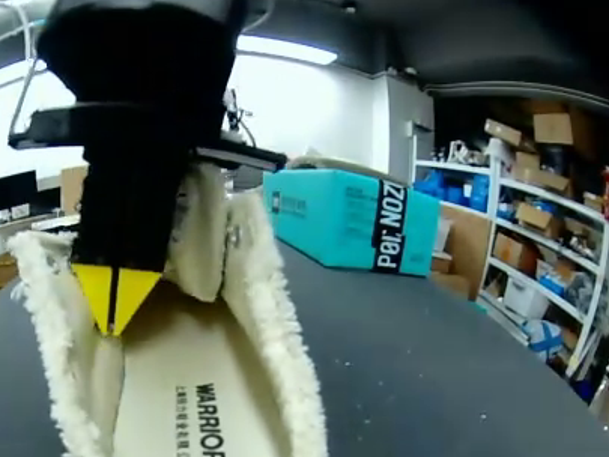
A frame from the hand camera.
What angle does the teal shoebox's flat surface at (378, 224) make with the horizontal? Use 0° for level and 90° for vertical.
90°
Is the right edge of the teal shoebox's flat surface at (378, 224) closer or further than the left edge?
further
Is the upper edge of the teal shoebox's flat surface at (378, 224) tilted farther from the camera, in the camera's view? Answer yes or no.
no
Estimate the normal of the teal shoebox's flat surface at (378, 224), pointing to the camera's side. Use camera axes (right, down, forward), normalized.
x=0.39, y=0.16, z=-0.91
